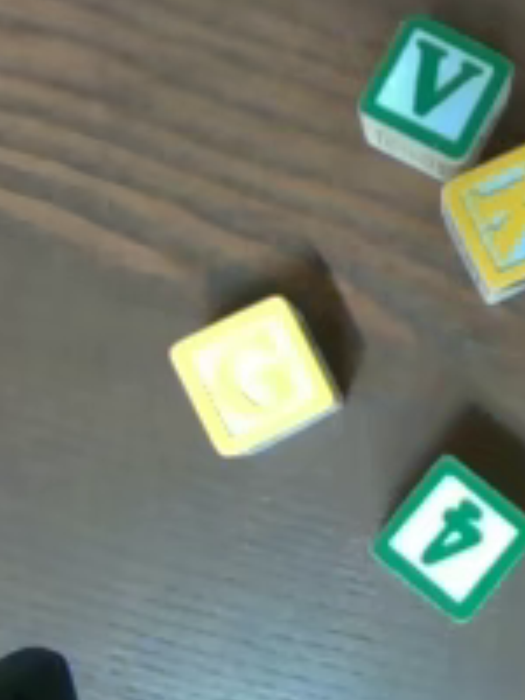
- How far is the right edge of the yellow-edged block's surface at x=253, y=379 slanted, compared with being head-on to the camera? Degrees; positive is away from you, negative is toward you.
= -9
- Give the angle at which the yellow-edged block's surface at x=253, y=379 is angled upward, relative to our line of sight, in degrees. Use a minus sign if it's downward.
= 3
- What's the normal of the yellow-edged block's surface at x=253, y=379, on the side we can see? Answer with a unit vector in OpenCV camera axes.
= x=-0.16, y=-0.08, z=-0.98
